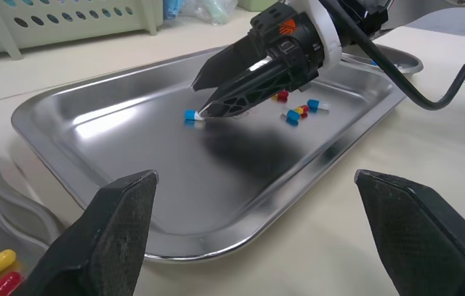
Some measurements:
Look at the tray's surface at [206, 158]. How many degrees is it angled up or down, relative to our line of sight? Up by 54 deg
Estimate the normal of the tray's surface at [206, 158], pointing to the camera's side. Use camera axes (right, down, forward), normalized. (0.04, -0.83, -0.56)
